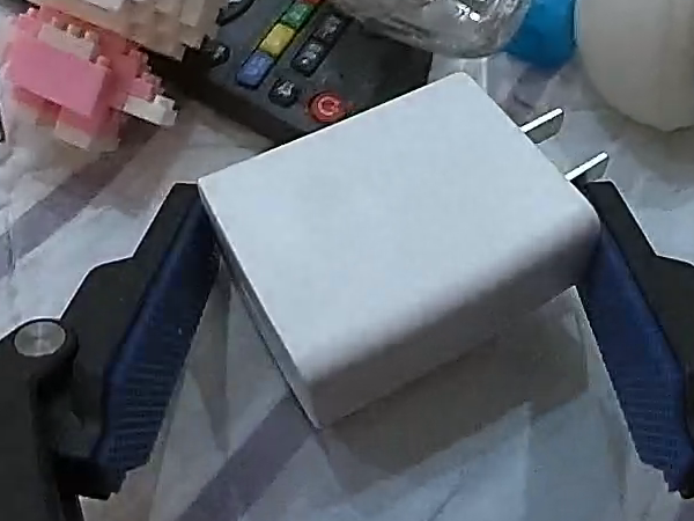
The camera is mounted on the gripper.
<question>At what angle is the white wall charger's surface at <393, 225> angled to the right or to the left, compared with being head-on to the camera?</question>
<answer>0°.</answer>
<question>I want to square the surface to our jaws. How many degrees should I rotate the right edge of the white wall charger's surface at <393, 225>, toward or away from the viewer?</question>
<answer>Turn it 1° away from the viewer.</answer>
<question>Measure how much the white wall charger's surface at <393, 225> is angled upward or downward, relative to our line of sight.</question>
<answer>30° upward.</answer>
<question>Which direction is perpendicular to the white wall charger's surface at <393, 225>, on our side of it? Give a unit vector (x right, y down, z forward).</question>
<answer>x=-0.05, y=-0.45, z=-0.89</answer>
